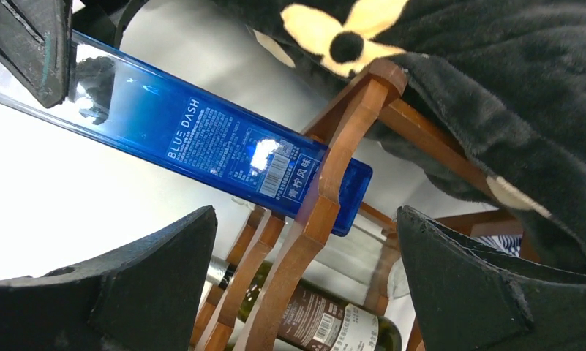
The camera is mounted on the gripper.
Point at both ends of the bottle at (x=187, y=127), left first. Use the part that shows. (x=9, y=45) and (x=311, y=185)
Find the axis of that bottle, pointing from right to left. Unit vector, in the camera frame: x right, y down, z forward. [-0.89, -0.42, -0.18]
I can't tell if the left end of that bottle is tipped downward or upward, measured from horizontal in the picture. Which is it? Upward.
